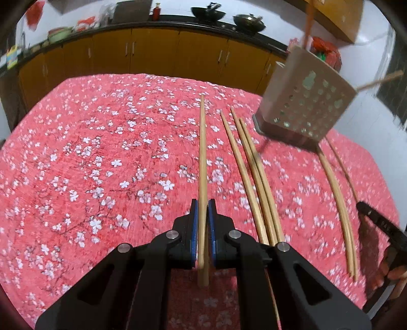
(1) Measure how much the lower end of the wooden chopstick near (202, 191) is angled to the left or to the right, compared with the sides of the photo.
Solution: 0°
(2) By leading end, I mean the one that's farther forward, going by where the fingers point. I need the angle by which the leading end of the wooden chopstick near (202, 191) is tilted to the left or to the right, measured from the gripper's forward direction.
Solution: 0°
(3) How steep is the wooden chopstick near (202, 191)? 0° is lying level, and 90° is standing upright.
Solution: 2°
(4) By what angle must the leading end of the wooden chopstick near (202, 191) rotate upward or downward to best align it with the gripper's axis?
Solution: turn it downward by 33°
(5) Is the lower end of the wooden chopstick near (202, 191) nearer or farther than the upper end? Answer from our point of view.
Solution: nearer
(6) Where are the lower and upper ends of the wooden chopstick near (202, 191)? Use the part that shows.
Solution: (203, 287) and (202, 94)
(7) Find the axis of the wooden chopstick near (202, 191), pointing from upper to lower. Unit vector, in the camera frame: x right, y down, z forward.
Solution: x=0.00, y=0.75, z=-0.66
